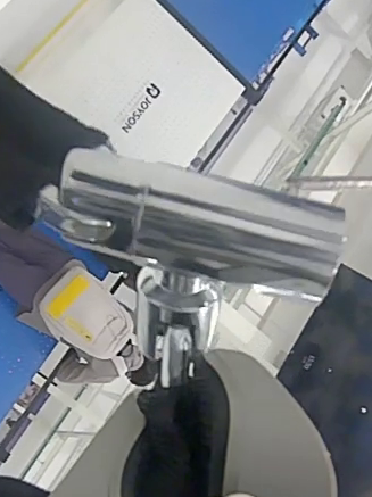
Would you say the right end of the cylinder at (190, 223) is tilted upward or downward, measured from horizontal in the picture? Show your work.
Ends: right (339, 261); left (42, 185)
Result: Down.
